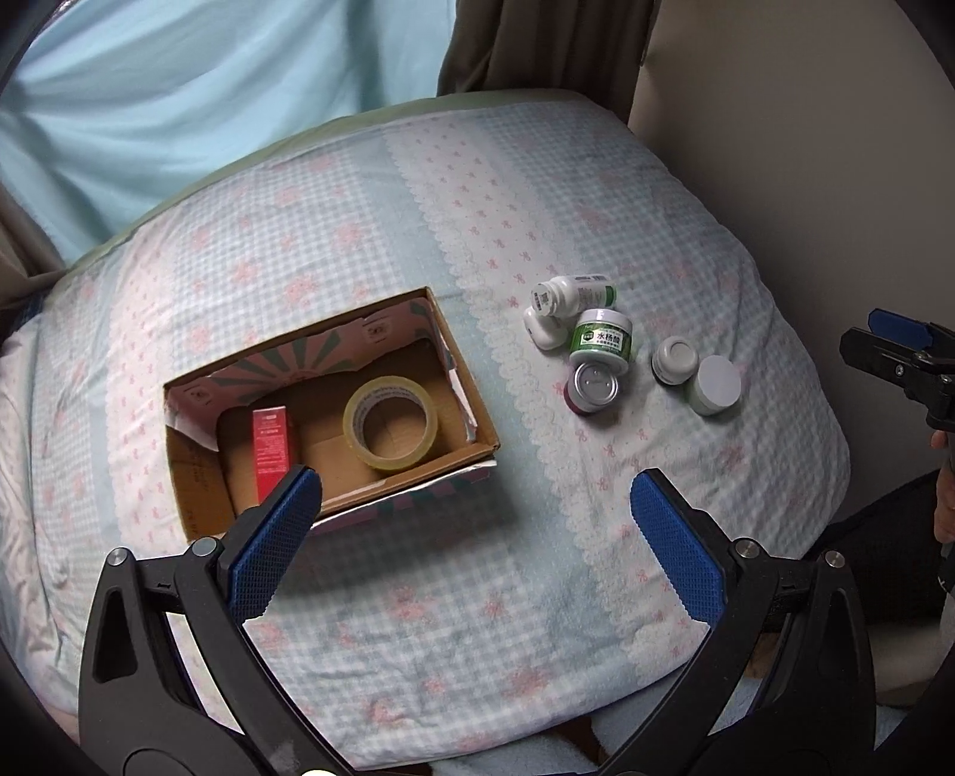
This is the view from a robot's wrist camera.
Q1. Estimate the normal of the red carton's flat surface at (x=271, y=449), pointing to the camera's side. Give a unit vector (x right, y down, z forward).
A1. x=0.12, y=-0.35, z=-0.93

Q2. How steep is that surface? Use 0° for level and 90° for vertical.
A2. 5°.

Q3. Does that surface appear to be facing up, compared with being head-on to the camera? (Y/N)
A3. Y

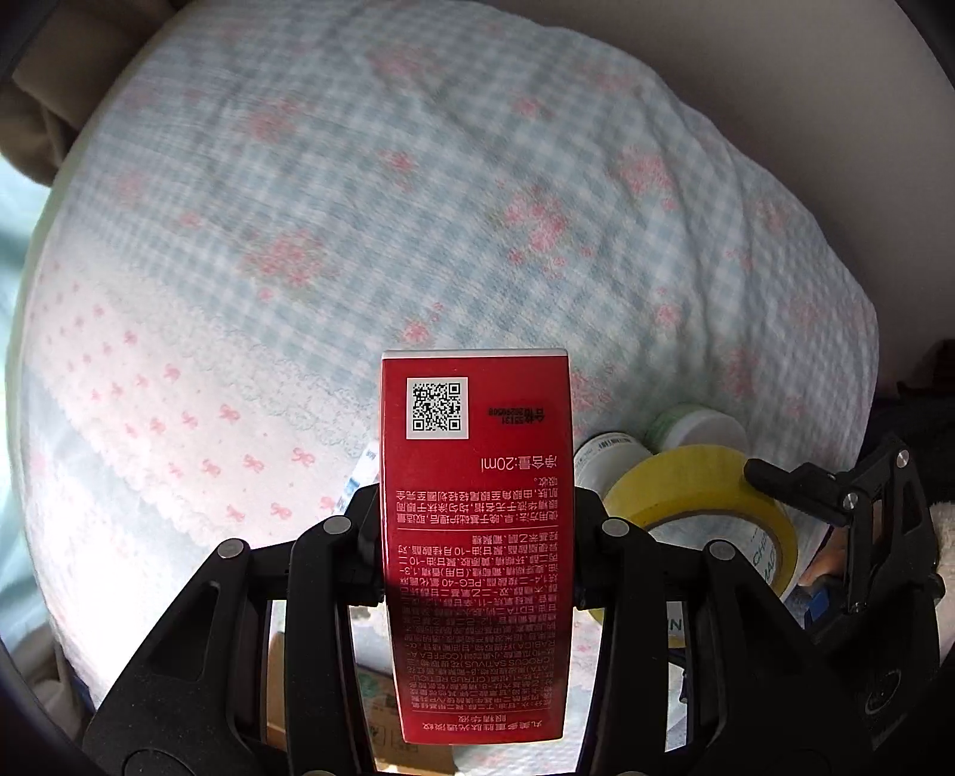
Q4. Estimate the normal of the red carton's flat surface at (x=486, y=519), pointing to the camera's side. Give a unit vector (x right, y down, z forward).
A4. x=0.00, y=-0.14, z=-0.99

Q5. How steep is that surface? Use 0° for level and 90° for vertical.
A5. 17°.

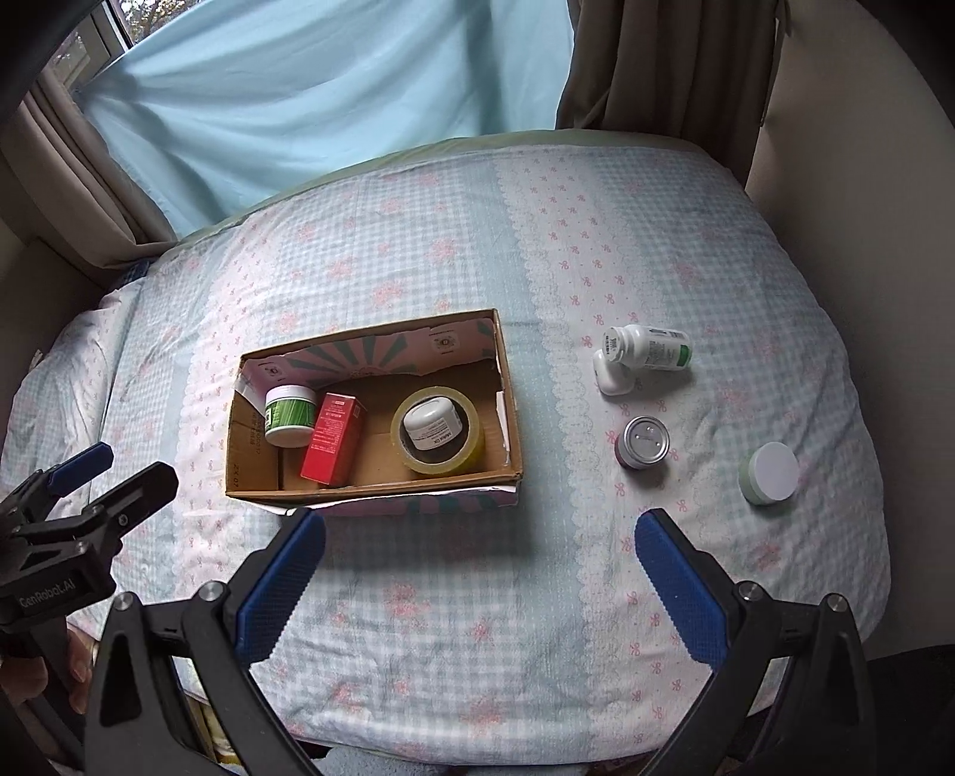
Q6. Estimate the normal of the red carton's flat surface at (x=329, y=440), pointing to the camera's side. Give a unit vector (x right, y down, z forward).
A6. x=-0.06, y=-0.41, z=-0.91

